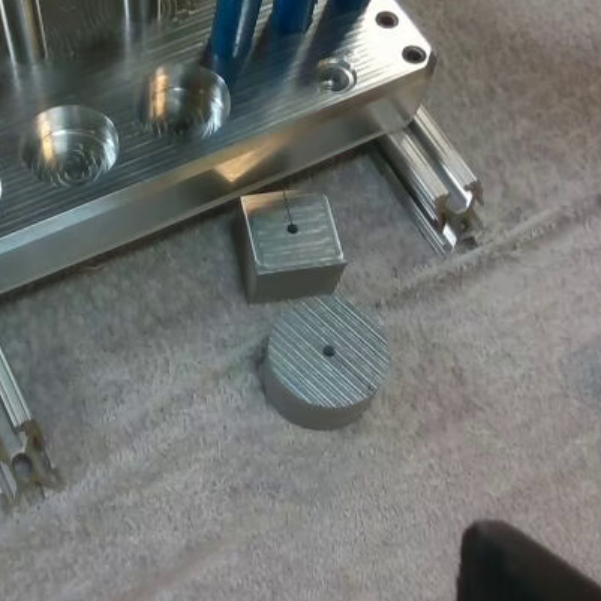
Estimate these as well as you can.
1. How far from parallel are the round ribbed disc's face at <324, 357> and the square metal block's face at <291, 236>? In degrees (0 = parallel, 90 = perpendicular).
2°
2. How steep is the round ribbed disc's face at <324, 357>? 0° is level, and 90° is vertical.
2°
